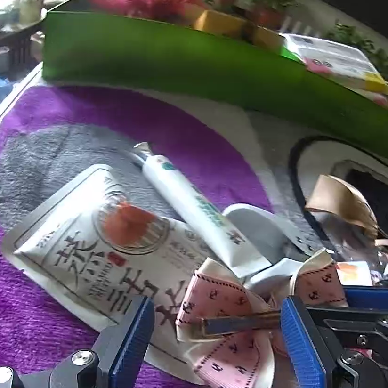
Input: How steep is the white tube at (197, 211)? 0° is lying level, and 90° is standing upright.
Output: 7°
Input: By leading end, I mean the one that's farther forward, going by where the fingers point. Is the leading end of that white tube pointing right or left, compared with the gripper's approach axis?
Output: Left
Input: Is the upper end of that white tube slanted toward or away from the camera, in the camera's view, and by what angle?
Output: 34° away
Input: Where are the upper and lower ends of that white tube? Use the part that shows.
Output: (135, 146) and (260, 276)
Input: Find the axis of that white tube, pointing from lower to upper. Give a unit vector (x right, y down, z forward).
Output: x=-0.59, y=-0.59, z=0.55
